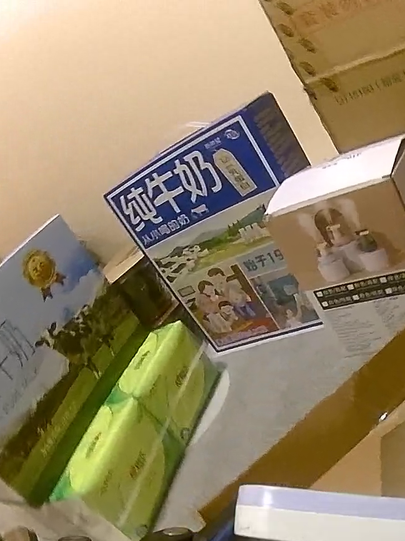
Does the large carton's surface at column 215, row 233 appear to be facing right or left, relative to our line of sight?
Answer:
Left
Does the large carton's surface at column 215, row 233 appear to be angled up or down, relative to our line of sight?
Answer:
Down
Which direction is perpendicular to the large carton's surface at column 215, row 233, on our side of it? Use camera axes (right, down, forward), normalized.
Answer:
[-0.39, 0.54, -0.75]
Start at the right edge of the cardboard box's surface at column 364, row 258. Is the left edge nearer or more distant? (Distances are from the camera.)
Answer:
More distant
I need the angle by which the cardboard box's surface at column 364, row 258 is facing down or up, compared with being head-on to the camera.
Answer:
33° down
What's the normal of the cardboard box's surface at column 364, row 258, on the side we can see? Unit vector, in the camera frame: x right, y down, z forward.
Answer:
[-0.46, 0.57, -0.68]
